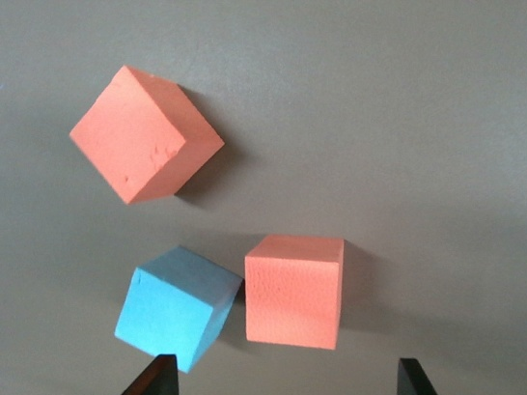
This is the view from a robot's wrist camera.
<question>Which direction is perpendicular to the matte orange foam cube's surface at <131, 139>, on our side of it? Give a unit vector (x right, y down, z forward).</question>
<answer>[-0.30, 0.12, -0.95]</answer>
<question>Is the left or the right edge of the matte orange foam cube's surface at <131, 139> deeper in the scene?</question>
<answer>The left edge</answer>
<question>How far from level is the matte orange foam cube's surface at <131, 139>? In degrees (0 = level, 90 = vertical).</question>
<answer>1 degree</answer>
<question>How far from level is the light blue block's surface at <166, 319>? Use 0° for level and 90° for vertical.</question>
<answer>2 degrees</answer>
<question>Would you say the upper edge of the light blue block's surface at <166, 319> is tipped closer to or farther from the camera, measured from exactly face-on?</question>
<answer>Closer to the camera</answer>
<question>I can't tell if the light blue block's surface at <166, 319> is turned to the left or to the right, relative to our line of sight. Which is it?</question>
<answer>To the left</answer>
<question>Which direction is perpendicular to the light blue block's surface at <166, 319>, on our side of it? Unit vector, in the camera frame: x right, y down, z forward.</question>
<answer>[-0.26, 0.10, -0.96]</answer>
